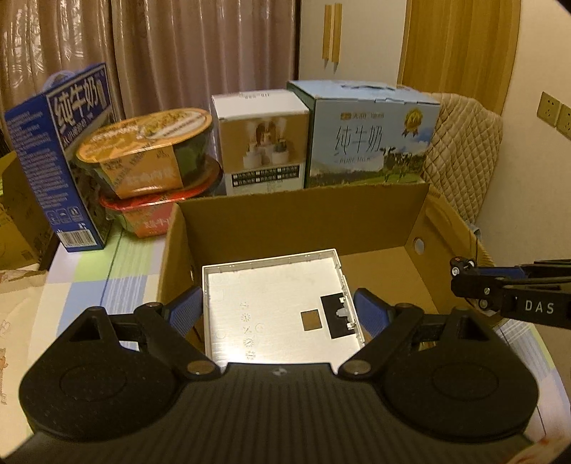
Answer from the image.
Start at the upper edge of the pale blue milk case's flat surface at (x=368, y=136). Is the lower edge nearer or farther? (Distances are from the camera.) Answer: Farther
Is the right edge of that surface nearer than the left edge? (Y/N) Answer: N
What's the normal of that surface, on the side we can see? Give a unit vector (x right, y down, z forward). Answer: [0.32, 0.67, -0.67]
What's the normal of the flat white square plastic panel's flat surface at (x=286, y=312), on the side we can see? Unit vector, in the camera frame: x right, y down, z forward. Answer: [-0.04, -0.59, -0.81]
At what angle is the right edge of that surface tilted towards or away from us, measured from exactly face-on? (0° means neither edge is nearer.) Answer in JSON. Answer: {"direction": "towards", "degrees": 2}
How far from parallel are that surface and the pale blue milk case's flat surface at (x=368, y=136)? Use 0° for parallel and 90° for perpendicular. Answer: 82 degrees
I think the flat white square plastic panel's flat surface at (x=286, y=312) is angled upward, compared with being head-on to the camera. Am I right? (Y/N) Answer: Y
